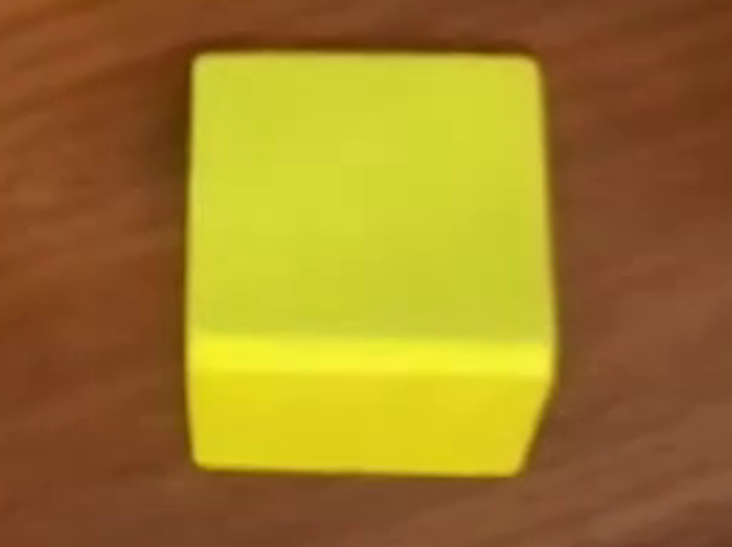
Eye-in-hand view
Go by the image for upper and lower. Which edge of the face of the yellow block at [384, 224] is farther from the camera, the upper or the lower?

upper

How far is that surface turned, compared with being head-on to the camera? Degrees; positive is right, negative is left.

2

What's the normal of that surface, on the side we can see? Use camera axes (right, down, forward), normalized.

x=0.02, y=-0.42, z=-0.91

